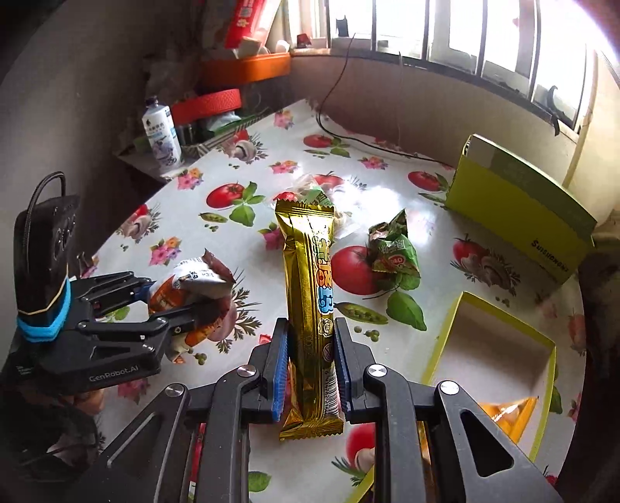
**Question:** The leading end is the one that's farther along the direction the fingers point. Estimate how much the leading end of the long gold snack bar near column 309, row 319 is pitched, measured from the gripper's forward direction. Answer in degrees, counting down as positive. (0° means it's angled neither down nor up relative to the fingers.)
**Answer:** -59

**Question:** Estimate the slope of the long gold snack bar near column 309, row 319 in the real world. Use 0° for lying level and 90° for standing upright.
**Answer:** 22°

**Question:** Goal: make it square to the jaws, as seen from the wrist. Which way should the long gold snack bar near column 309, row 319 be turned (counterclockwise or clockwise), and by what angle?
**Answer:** turn it clockwise by 3°

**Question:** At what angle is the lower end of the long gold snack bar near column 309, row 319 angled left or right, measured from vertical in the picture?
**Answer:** right by 3°

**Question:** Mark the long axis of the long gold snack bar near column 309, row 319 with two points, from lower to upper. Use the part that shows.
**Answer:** column 316, row 438 and column 304, row 198

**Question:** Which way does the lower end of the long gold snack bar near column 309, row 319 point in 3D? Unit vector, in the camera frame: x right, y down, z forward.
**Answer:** [0.05, 0.94, -0.33]

